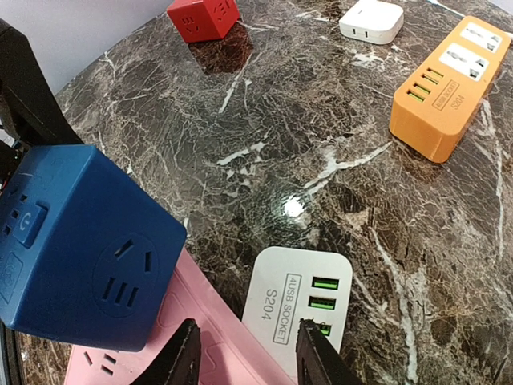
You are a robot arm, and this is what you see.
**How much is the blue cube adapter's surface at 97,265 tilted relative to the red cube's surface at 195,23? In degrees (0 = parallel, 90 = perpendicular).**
88 degrees

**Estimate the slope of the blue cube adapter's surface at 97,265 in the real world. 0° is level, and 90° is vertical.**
88 degrees

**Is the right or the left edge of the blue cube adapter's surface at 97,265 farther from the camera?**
Right

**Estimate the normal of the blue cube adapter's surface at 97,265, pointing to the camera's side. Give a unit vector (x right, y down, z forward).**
[0.92, 0.13, -0.36]

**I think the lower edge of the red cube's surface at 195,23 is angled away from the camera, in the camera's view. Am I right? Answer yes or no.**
Yes

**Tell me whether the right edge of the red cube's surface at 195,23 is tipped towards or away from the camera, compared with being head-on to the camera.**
Towards

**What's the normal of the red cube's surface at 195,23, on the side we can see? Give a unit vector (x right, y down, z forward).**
[-0.30, 0.89, -0.34]

